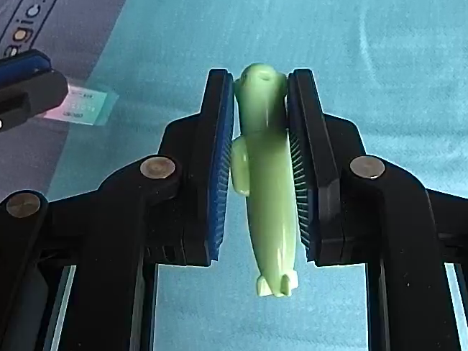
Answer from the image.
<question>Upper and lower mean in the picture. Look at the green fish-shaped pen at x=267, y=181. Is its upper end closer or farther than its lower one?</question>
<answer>closer</answer>
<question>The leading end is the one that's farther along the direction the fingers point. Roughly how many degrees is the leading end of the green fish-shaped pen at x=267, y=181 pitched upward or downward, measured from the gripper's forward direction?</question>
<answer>up by 55 degrees</answer>
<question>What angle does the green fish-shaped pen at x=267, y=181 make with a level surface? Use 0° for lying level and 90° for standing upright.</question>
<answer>20 degrees</answer>
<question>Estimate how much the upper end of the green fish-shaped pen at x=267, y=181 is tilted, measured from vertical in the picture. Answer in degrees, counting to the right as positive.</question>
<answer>-5</answer>
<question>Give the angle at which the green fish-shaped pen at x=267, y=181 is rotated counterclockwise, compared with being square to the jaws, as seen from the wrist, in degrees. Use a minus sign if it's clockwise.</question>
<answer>6</answer>
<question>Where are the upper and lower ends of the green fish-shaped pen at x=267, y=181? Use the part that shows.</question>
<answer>x=256, y=63 and x=277, y=297</answer>
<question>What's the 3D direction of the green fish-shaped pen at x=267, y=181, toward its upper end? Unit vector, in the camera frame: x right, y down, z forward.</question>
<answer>x=-0.08, y=-0.99, z=-0.11</answer>
